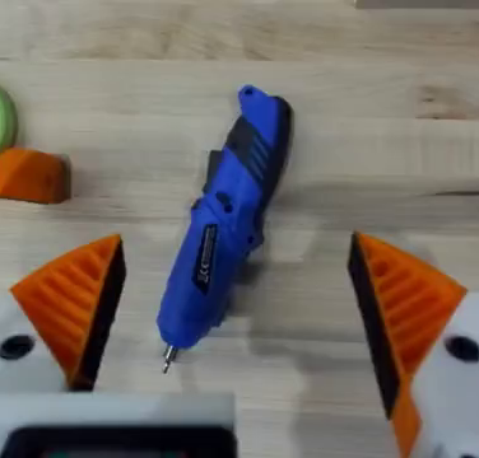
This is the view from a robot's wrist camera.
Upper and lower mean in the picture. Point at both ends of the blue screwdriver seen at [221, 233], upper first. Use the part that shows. [277, 95] and [165, 372]
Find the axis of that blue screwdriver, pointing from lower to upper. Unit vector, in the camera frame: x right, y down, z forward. (0.37, -0.93, 0.03)
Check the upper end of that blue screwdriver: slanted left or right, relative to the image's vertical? right
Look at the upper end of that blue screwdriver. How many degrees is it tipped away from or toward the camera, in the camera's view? 1 degree away
